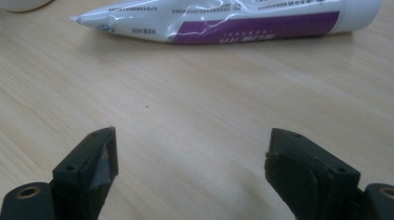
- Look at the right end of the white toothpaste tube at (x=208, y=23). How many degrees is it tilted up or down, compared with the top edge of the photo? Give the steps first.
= Ends: right (x=371, y=26); left (x=71, y=21)
Result: 1° down.
